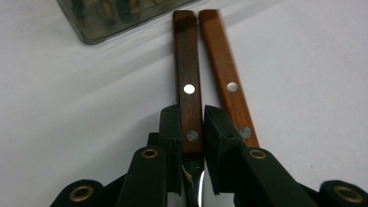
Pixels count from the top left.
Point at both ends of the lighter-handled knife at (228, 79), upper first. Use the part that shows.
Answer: (206, 8) and (249, 147)
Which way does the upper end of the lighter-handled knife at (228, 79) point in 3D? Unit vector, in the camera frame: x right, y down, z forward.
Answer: x=-0.19, y=-0.91, z=0.36
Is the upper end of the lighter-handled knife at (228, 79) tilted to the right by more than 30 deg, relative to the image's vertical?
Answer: no
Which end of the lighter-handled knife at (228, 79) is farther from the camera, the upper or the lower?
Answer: the upper end
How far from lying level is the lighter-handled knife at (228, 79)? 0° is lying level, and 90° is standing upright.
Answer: 1 deg
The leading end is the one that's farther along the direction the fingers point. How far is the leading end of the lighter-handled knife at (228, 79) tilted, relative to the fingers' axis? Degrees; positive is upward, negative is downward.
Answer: 52
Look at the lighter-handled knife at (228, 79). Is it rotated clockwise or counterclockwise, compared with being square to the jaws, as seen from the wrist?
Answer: counterclockwise
